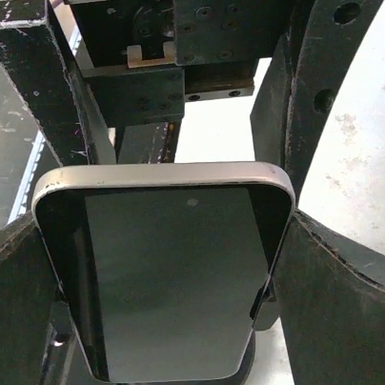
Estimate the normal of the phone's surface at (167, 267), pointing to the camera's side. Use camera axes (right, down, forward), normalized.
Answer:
[0.09, 0.70, -0.71]
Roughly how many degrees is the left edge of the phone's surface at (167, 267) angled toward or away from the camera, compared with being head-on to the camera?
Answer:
toward by 4 degrees
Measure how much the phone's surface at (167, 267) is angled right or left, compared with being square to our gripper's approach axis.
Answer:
right by 2 degrees
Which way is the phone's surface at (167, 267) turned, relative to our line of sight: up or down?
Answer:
down
